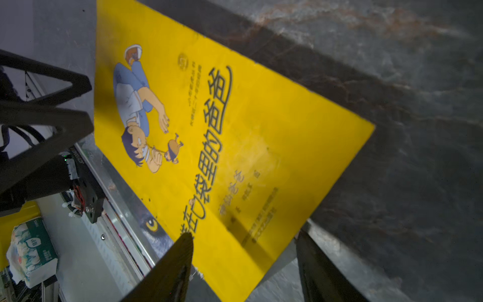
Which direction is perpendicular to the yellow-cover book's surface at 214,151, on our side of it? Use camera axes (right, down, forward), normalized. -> x=-0.51, y=0.19, z=-0.84
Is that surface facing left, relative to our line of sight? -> Yep.
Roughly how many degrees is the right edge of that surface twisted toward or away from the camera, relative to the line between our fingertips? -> Toward by 31 deg.
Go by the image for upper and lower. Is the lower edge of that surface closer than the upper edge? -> Nope.
